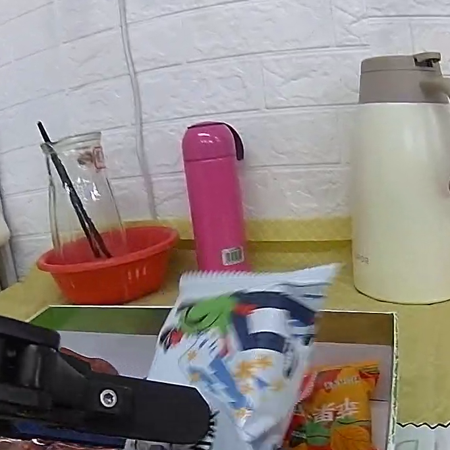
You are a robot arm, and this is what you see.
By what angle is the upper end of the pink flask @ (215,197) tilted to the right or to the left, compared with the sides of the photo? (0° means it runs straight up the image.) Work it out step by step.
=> Ends: upper (207,121); lower (222,273)
Result: 6° to the left
